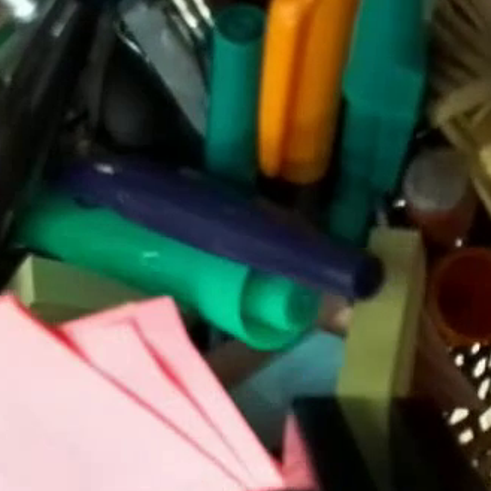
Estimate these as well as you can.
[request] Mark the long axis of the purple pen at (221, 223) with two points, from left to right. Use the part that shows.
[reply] (63, 161) and (379, 286)
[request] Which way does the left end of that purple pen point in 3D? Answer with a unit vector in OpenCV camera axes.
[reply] (-0.70, -0.29, 0.65)
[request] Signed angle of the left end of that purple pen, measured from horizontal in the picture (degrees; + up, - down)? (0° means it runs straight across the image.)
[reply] 21
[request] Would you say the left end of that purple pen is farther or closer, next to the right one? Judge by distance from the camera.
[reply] Farther.
